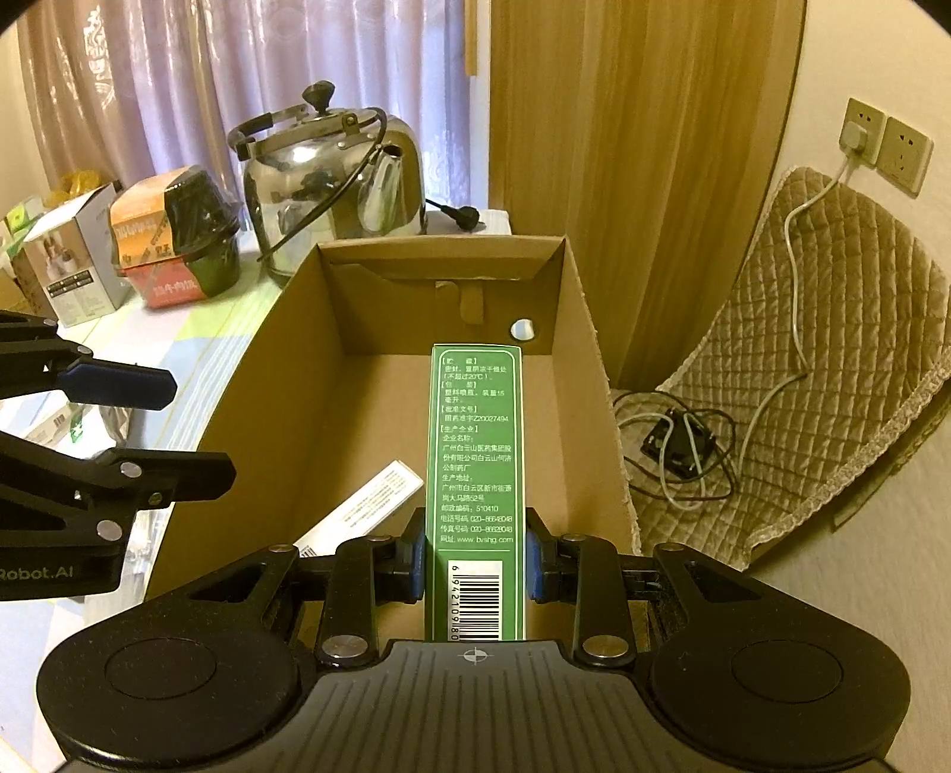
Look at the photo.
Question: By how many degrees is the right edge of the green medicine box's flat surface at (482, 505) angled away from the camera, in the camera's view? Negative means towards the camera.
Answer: 1

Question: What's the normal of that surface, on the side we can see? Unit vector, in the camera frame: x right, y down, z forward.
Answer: x=0.01, y=-0.36, z=-0.93

